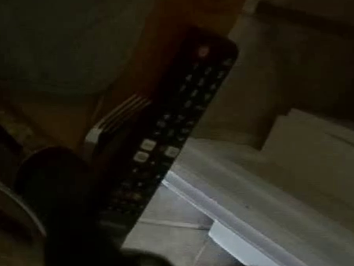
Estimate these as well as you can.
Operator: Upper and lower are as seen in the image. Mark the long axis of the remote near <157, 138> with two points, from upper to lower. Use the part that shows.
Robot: <219, 35> and <101, 232>
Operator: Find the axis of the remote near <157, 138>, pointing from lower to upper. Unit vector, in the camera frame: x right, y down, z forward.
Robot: (0.46, -0.88, -0.13)
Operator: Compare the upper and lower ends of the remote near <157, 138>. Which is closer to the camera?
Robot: Upper.
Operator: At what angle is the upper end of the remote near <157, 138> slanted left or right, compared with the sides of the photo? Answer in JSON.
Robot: {"direction": "right", "degrees": 31}
